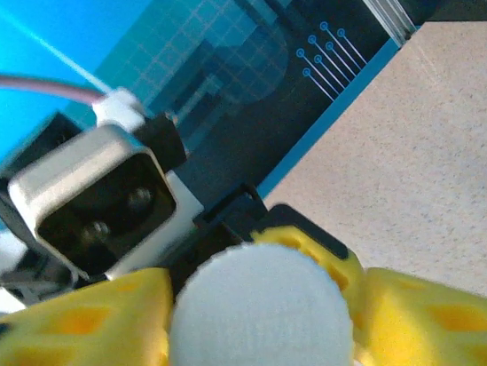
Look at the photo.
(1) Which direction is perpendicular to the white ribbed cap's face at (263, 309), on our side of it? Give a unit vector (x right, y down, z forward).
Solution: x=-0.17, y=-0.52, z=-0.83
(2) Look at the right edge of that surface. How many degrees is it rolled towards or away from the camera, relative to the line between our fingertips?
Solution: Towards the camera by 7 deg.
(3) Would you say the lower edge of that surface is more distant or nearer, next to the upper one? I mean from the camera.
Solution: Nearer.
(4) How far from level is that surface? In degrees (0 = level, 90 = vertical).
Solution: 40 deg.
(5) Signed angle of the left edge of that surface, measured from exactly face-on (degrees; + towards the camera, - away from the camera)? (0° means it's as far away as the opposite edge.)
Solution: -7
